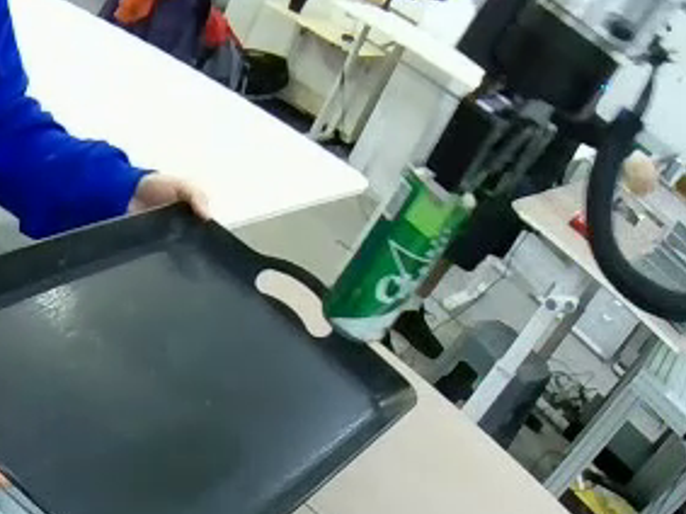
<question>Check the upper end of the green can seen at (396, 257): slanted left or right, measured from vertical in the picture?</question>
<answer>Right.</answer>
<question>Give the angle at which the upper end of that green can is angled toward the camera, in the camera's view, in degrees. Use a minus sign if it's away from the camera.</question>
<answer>28</answer>
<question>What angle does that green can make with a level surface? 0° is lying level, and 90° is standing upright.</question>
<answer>84°.</answer>
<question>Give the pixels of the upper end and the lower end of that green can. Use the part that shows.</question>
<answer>(445, 180) and (346, 334)</answer>
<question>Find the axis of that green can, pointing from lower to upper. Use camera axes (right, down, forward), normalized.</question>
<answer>(0.45, -0.74, -0.50)</answer>
